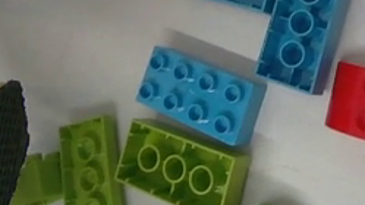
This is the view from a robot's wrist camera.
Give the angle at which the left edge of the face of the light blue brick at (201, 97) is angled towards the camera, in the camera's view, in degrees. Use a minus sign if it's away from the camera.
-27
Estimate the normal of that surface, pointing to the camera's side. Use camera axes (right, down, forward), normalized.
[-0.48, -0.05, -0.88]
